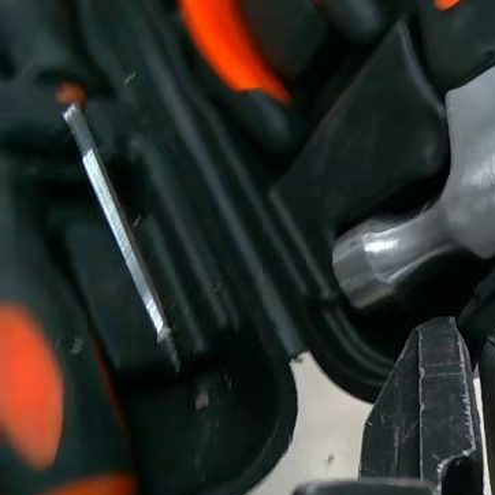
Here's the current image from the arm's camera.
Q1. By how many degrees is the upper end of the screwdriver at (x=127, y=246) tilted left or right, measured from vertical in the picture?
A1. 23° left

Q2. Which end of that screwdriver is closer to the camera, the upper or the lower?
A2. The lower end

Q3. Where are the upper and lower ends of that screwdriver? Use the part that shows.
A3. (x=67, y=105) and (x=180, y=369)

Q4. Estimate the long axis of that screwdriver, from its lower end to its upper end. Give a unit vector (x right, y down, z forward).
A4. x=-0.36, y=-0.77, z=0.53

